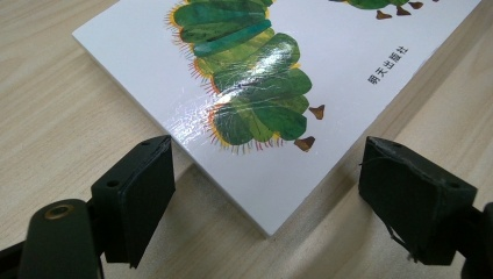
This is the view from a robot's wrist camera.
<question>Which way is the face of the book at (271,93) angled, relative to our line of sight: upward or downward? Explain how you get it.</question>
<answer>Normal (right, down, forward): (0.01, -0.36, -0.93)
Result: up</answer>
